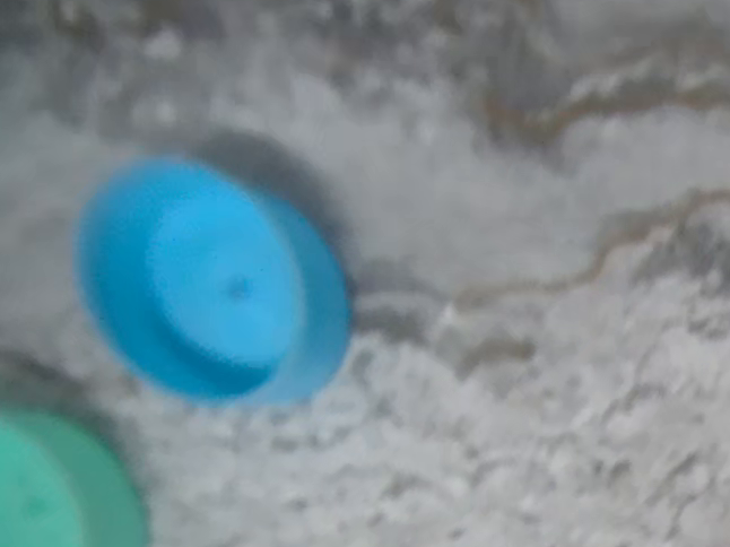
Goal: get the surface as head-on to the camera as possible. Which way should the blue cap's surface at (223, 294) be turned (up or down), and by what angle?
0 degrees

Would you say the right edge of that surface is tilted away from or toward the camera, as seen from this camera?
toward the camera

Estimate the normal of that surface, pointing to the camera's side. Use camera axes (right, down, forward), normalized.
[-0.60, -0.04, -0.80]

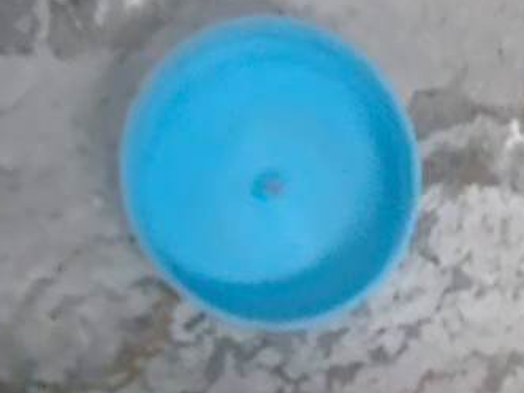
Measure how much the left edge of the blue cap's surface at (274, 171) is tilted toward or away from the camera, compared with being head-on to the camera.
away from the camera by 3 degrees

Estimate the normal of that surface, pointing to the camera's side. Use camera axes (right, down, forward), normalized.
[-0.07, -0.16, -0.98]

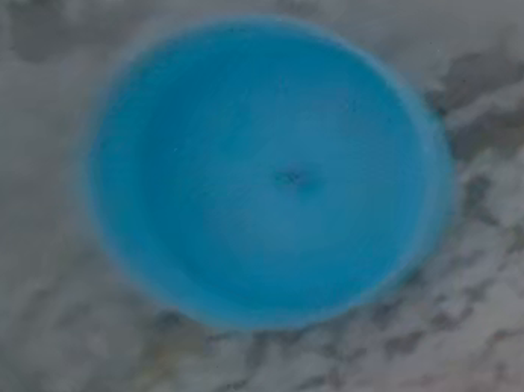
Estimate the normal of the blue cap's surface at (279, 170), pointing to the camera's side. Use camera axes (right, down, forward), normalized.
[-0.36, 0.04, -0.93]

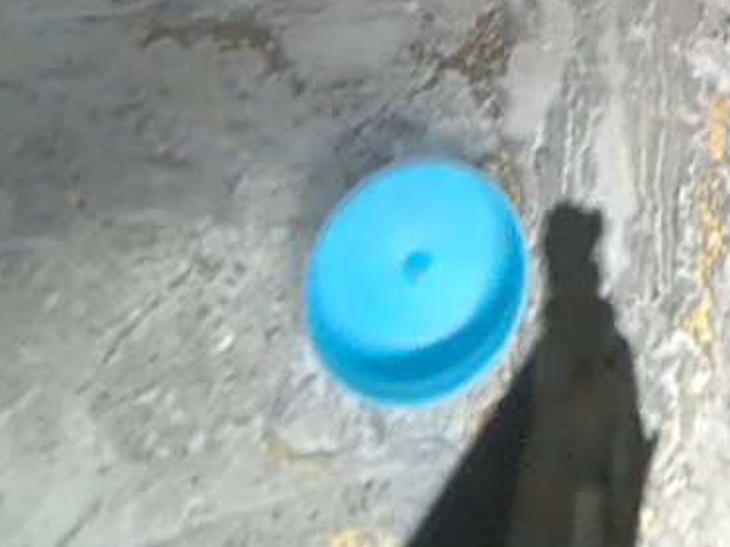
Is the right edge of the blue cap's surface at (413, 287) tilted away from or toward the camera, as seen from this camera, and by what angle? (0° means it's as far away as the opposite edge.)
toward the camera by 1 degree

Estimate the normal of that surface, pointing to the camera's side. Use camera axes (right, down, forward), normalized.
[-0.05, 0.21, -0.98]

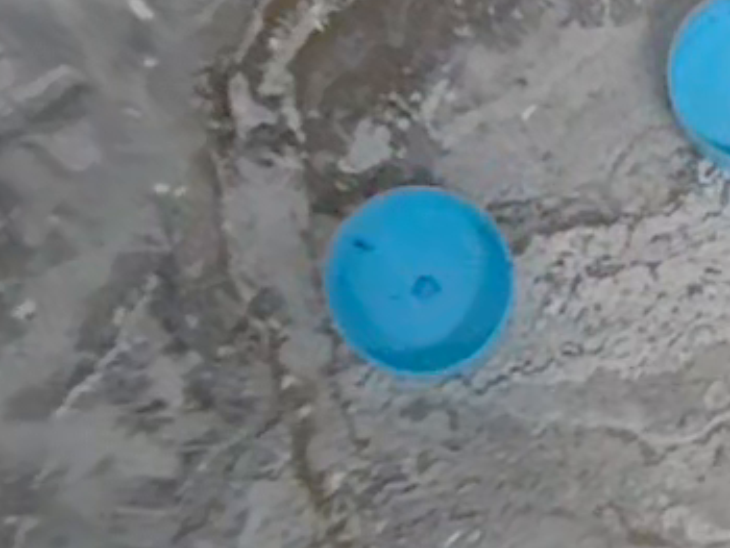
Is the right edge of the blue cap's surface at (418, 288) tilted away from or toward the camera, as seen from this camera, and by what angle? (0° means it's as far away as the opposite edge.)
toward the camera by 5 degrees

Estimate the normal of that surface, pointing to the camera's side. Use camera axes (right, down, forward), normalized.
[-0.12, -0.14, -0.98]

